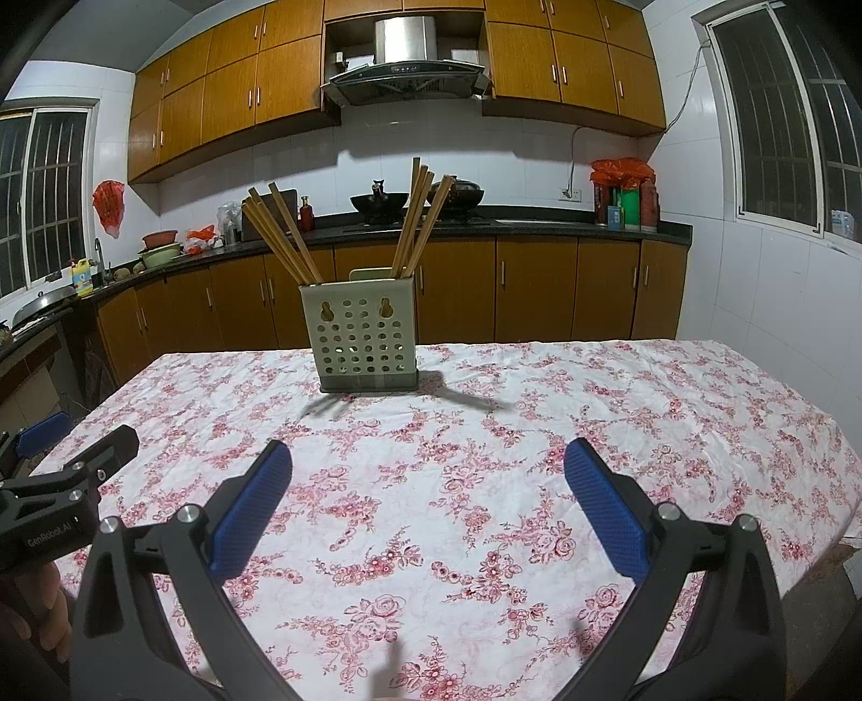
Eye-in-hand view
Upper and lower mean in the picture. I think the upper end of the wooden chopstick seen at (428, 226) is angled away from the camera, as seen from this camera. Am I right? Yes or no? No.
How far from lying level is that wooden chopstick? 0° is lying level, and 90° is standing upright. 63°.
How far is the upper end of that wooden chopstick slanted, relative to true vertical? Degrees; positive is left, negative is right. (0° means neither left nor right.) -24
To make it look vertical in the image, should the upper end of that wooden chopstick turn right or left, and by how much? Turn it 23° left.
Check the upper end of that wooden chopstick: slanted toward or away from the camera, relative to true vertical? Toward the camera.
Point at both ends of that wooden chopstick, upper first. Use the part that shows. (449, 175) and (407, 277)
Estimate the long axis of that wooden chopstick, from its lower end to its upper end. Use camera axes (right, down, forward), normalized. x=0.37, y=-0.74, z=-0.57
